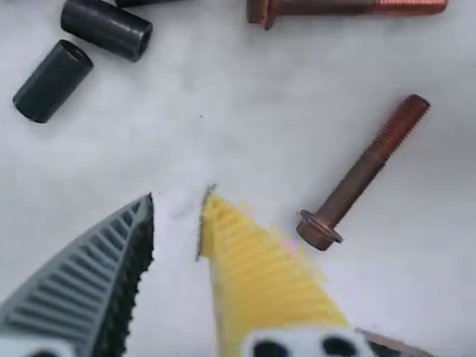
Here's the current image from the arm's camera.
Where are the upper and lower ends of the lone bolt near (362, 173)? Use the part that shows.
(421, 97) and (307, 243)
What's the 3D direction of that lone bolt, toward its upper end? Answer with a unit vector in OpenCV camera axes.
(0.57, -0.80, -0.16)
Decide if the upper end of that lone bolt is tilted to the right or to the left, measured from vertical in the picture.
Right.
